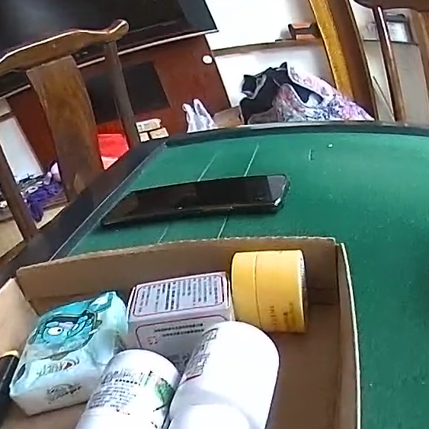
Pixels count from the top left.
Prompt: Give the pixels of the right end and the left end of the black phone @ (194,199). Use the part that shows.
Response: (290,191) and (99,214)

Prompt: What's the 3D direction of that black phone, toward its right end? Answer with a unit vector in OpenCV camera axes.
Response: (0.95, -0.13, -0.29)

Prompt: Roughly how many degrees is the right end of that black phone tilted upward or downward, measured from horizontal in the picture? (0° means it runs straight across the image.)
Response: 7° up.

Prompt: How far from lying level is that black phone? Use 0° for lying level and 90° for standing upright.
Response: 3°.

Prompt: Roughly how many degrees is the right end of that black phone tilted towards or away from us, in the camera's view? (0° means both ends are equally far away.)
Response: 19° towards.

